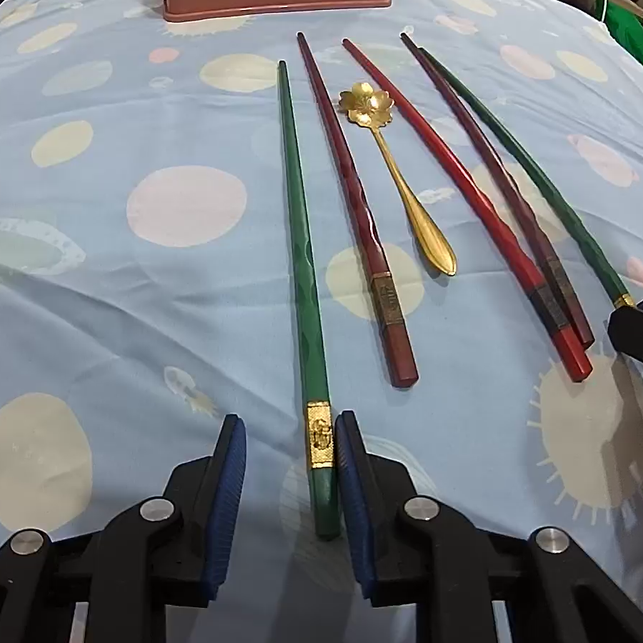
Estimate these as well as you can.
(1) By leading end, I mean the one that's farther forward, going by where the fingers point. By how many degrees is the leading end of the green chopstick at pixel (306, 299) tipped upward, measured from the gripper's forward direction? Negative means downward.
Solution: 45
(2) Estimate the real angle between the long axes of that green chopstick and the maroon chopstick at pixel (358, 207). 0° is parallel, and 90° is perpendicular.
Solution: 4 deg
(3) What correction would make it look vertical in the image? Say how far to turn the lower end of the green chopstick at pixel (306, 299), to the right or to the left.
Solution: Turn it 6 deg to the left
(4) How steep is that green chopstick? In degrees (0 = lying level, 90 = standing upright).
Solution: 1 deg
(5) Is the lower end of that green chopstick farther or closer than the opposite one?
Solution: Closer
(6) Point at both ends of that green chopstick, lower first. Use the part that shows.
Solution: (328, 539) and (281, 61)
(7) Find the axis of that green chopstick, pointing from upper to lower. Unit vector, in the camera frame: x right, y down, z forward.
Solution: x=0.10, y=0.87, z=-0.48
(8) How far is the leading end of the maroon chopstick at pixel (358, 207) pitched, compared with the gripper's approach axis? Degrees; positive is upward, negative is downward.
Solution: 45
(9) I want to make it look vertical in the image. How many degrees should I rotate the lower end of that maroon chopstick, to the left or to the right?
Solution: Turn it 17 deg to the left
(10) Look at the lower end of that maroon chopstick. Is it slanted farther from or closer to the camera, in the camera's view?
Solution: Closer to the camera
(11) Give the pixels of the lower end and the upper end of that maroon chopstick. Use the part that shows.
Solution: (408, 386) and (298, 33)
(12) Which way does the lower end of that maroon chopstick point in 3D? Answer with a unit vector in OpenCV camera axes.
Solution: x=0.16, y=0.87, z=-0.47
